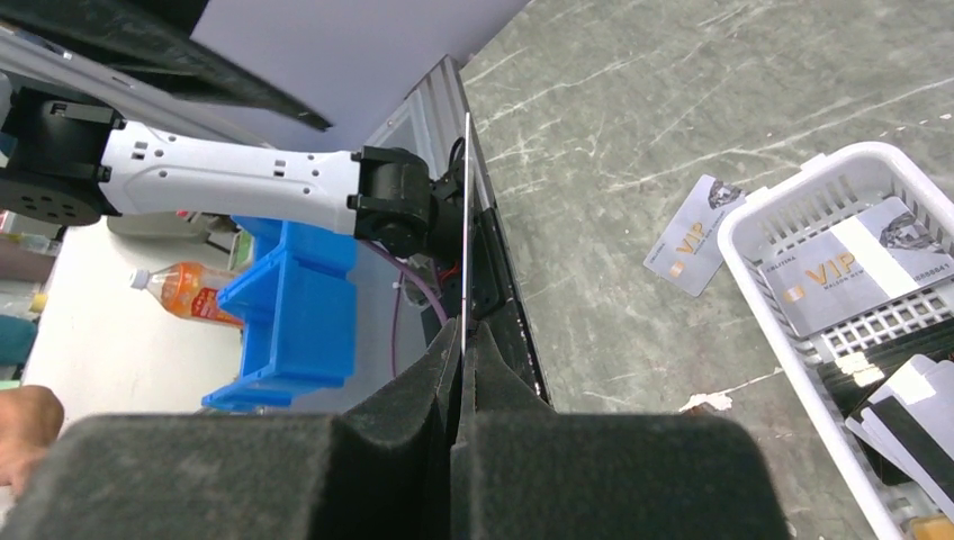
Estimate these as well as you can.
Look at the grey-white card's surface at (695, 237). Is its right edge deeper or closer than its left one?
closer
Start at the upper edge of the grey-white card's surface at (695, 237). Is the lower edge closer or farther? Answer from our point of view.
closer
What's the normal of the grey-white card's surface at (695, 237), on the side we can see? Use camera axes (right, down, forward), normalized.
x=-0.67, y=-0.27, z=-0.69
